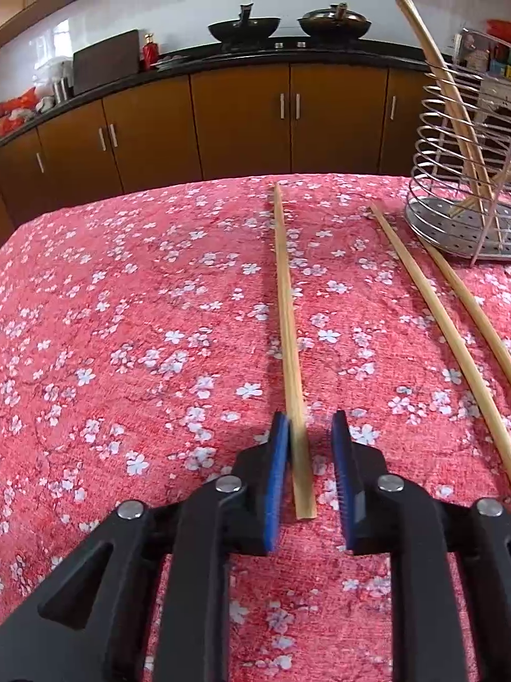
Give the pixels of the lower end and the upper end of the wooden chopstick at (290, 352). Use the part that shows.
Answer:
(307, 519) and (276, 184)
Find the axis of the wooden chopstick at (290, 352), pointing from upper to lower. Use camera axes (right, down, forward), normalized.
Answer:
[0.00, 0.77, -0.64]
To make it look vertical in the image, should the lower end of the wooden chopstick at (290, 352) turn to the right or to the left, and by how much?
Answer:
Turn it 5° to the left.
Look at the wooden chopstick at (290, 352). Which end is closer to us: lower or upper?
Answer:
The lower end.
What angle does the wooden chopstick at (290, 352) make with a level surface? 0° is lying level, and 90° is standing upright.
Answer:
0°.
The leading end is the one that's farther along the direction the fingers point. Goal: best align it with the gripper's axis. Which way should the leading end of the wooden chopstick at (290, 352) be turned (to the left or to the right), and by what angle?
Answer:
Turn it 8° to the right.
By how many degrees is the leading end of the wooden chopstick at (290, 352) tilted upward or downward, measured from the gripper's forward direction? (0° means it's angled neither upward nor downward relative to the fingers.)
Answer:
36° upward.
